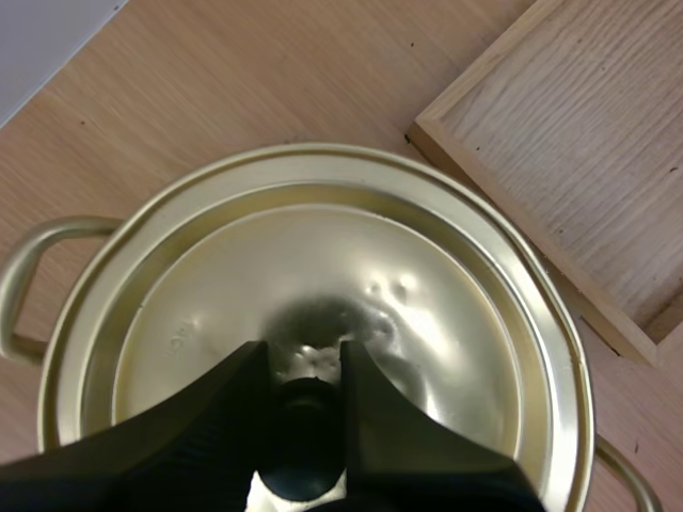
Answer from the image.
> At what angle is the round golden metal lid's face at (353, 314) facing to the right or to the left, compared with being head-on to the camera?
0 degrees
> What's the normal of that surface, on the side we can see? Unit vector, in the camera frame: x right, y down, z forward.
[-0.03, 0.04, -1.00]
